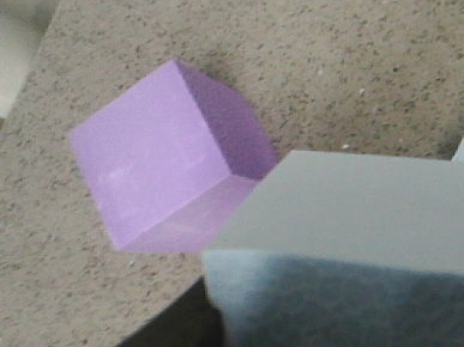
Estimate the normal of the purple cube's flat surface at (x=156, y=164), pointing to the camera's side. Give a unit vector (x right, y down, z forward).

x=-0.49, y=-0.14, z=-0.86

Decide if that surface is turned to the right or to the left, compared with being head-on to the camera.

left

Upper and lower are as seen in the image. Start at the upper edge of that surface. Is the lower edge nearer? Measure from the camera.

yes

